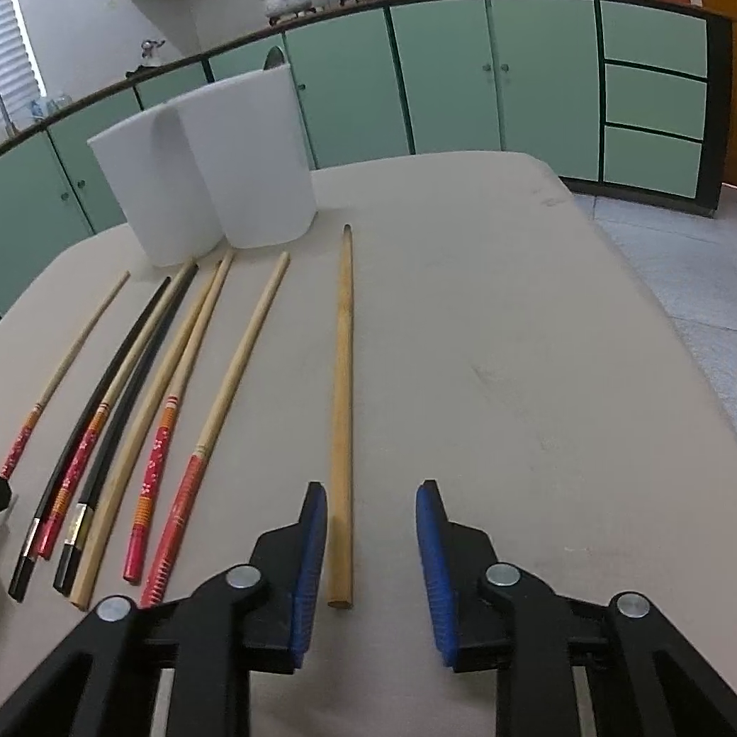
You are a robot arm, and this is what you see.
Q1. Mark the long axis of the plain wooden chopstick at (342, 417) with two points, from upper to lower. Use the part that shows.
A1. (349, 225) and (340, 609)

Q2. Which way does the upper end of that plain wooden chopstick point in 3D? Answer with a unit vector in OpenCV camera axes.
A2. x=-0.02, y=-0.69, z=0.72

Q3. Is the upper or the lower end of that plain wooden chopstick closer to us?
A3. The lower end.

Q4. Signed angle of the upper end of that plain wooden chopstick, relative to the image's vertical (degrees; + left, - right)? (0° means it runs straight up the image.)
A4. -1

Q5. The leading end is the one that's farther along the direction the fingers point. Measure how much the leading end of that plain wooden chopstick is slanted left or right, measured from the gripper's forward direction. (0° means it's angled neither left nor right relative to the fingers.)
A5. 2 deg left.

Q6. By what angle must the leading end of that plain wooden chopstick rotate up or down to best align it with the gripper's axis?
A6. Turn it 31 deg down.

